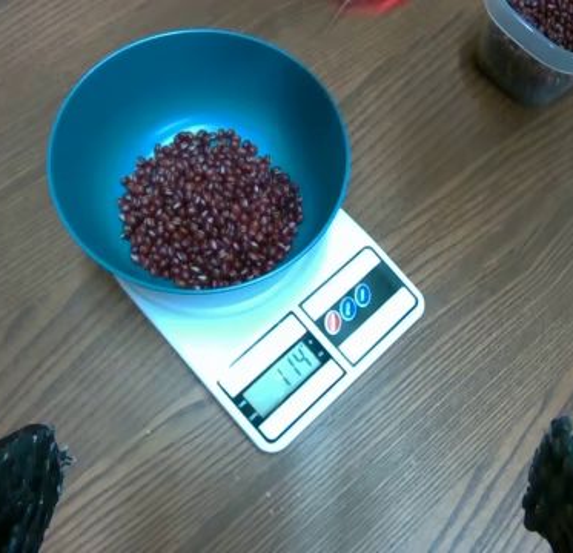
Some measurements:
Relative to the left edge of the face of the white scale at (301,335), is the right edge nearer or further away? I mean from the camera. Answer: Further away
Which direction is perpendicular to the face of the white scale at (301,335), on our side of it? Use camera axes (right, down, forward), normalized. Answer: (0.12, -0.23, -0.97)
